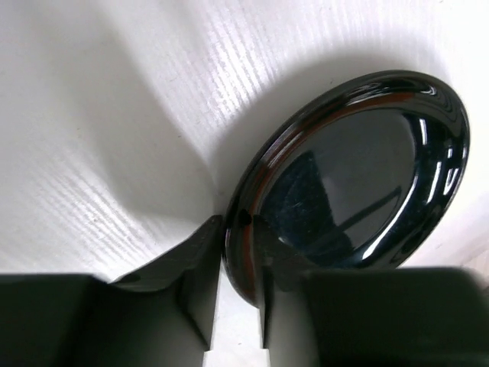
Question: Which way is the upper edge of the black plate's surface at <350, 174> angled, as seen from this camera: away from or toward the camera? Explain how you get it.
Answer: Normal (right, down, forward): [0.35, 0.53, -0.77]
Result: Toward the camera.

